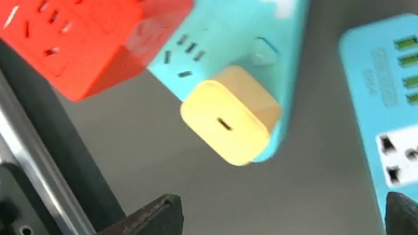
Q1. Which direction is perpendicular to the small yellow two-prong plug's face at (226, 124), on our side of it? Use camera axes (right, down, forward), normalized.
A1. [-0.23, 0.26, -0.94]

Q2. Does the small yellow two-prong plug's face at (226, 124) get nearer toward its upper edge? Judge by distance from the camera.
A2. Yes

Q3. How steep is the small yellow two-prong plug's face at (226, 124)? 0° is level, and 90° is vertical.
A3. 6°

